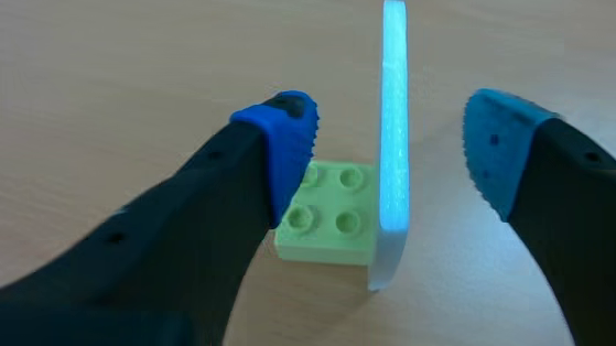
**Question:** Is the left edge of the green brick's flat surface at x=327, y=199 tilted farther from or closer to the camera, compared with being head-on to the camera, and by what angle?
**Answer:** 6 deg farther from the camera

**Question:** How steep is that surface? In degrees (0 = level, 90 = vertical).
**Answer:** 7 deg

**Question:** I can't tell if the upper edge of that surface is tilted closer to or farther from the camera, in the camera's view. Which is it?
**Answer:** farther from the camera

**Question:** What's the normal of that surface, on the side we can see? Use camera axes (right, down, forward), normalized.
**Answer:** (-0.14, -0.39, -0.91)

